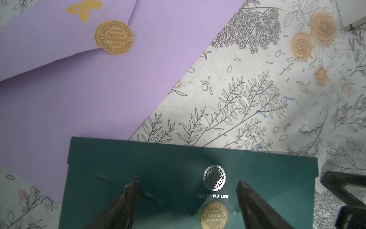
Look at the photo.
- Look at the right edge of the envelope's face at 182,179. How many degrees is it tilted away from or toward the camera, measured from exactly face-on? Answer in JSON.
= {"direction": "away", "degrees": 11}
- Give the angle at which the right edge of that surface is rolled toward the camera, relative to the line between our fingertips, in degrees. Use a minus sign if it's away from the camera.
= -11
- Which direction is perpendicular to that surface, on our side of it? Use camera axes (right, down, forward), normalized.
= x=0.18, y=-0.06, z=-0.98
